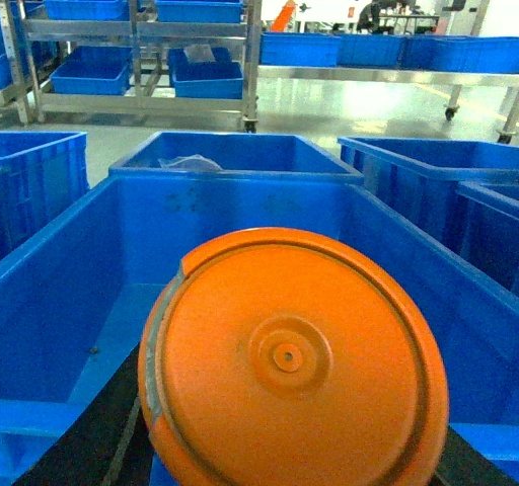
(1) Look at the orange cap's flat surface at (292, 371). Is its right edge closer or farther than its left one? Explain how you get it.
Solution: Normal (right, down, forward): [0.09, -0.26, -0.96]
Result: farther
